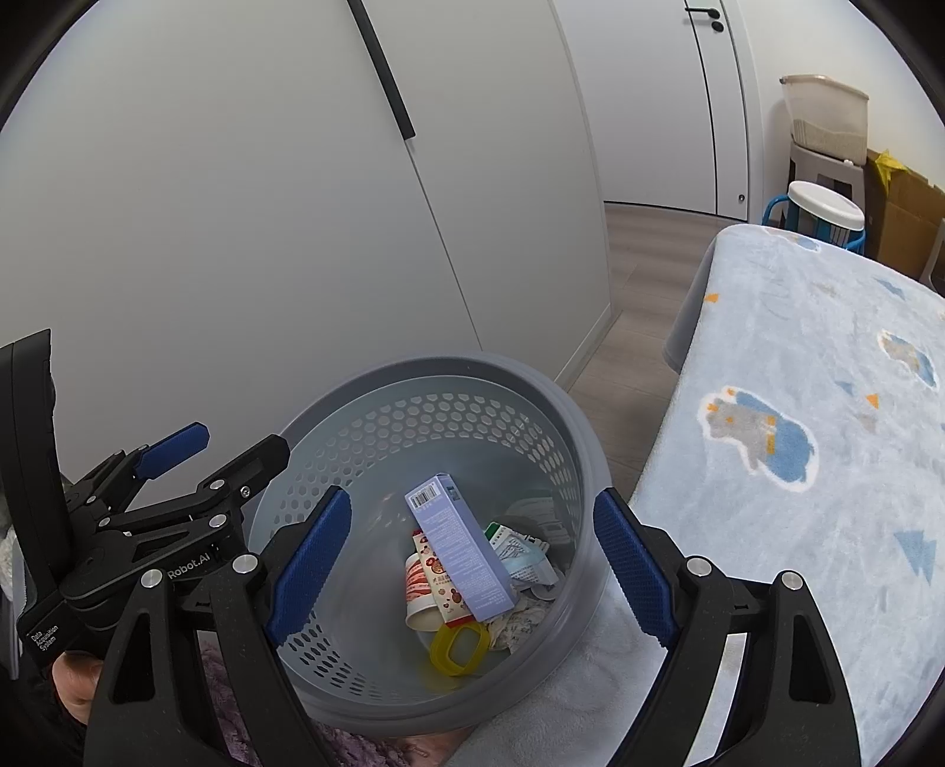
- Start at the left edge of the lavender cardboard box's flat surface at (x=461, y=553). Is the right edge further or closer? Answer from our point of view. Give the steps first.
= Normal (right, down, forward): (-0.33, -0.19, -0.93)
Result: Closer.
